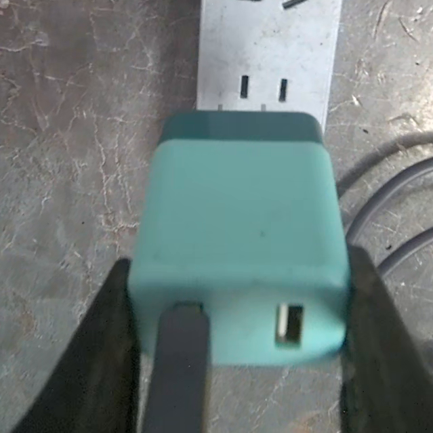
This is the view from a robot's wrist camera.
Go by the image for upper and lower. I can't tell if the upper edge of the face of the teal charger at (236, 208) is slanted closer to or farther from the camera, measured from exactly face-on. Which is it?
Farther from the camera

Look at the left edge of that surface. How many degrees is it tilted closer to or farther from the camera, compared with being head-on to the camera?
Farther from the camera by 1°

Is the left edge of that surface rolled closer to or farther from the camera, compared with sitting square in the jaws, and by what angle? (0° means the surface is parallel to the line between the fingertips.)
0°

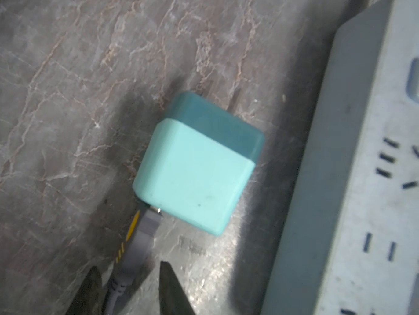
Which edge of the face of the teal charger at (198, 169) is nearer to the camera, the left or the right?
The left edge

